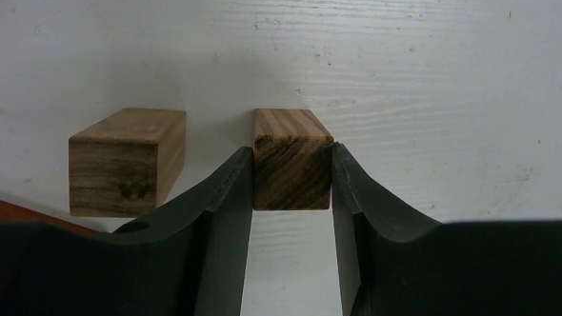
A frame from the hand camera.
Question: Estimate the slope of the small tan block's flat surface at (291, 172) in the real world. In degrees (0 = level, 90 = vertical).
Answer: 2 degrees.

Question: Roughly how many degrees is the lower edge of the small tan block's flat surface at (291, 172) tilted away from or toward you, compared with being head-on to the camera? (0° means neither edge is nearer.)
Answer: Away from me by 19 degrees.

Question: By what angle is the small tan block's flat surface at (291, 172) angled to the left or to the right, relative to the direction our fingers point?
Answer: To the right by 9 degrees.

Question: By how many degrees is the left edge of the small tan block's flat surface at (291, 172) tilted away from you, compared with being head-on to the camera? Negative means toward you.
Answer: -5

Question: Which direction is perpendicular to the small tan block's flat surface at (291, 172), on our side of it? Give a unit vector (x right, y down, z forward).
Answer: [0.05, 0.29, -0.95]

